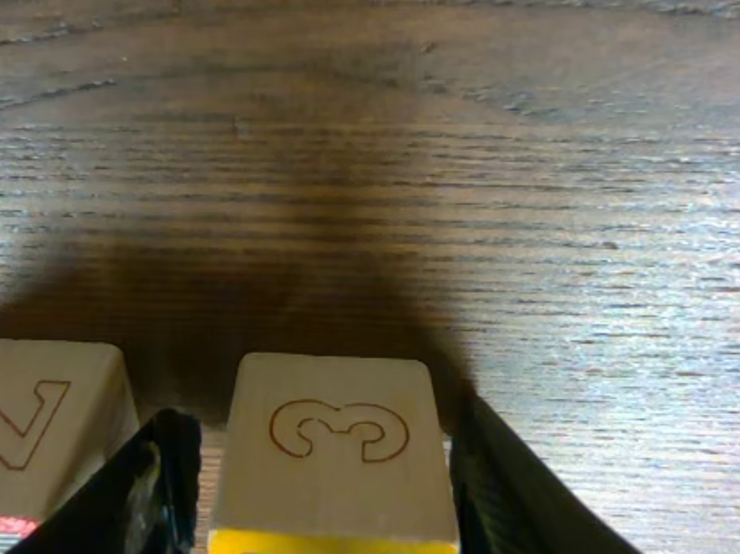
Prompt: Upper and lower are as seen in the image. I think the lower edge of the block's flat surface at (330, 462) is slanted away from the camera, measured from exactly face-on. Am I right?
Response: no

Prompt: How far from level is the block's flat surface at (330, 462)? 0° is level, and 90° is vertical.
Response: 87 degrees

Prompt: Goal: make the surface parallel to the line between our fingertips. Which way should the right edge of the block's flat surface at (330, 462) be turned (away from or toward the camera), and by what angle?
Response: 0 degrees

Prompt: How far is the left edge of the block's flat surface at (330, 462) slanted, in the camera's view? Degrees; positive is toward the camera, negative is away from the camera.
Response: 3

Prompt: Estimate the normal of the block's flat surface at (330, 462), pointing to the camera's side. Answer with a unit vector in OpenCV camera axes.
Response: [0.08, -0.78, -0.62]

